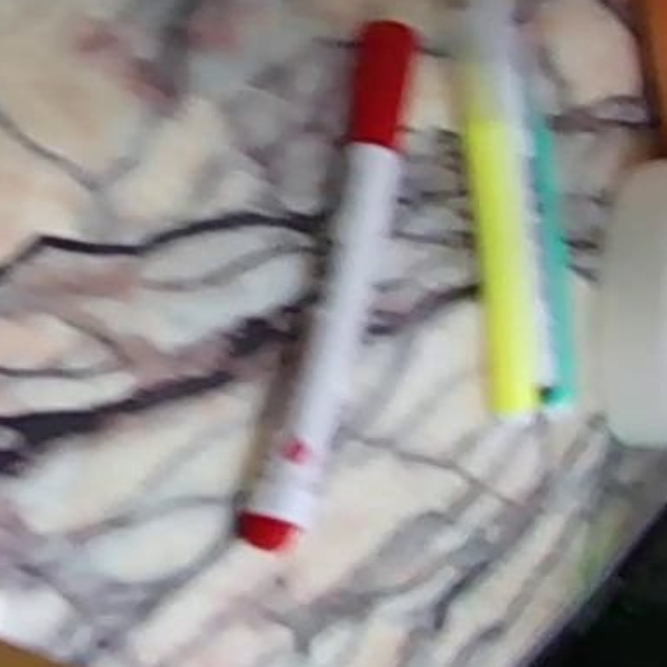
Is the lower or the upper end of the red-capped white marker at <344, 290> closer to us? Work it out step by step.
Ends: upper <392, 21>; lower <270, 551>
Axis, lower to upper (right, down, forward): x=0.21, y=-0.94, z=0.25
Result: the lower end
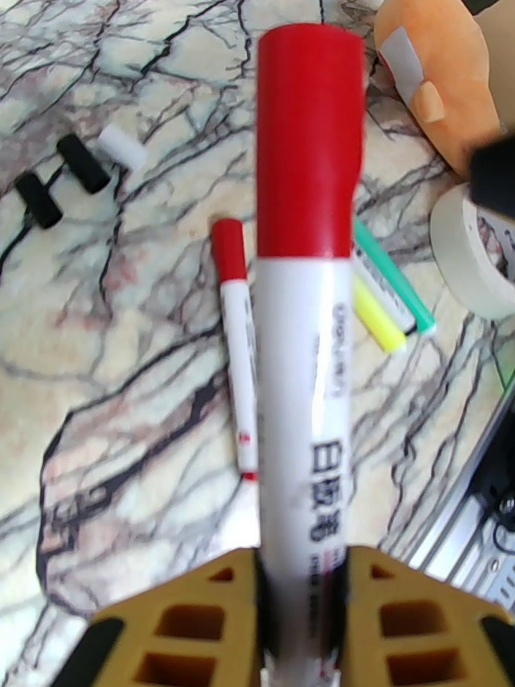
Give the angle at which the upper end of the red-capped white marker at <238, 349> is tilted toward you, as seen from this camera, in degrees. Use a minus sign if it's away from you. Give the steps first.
Ends: upper <230, 216>; lower <250, 480>
Axis, lower to upper (right, down, forward): x=-0.08, y=-0.99, z=0.12
Result: -7
